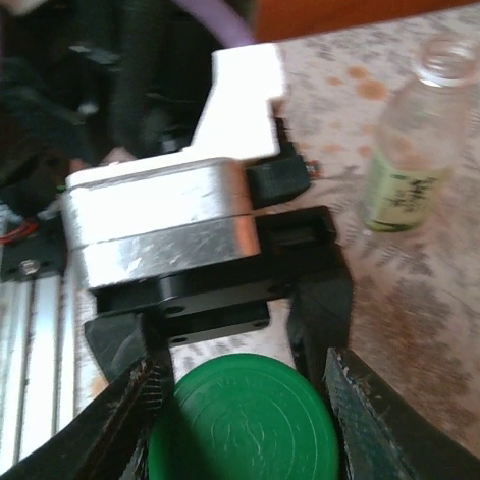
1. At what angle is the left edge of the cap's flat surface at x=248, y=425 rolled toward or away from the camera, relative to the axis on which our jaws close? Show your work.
Normal (right, down, forward): x=-0.07, y=-0.38, z=-0.92
Line between the fingertips: x=1.00, y=-0.02, z=0.01
Result: 4 degrees away
